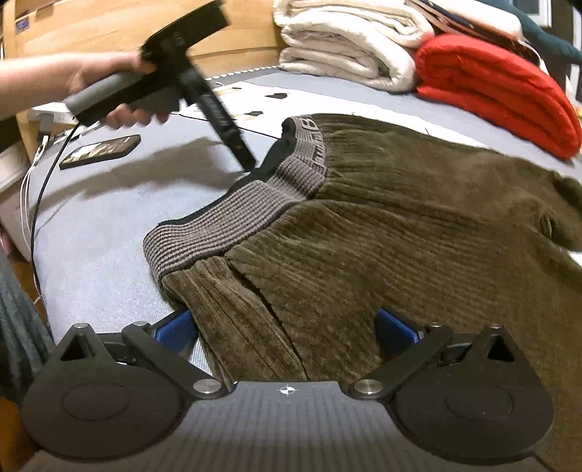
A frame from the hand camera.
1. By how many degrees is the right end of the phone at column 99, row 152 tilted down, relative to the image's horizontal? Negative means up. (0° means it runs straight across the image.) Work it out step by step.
Ends: right column 141, row 143; left column 58, row 164
Result: -14
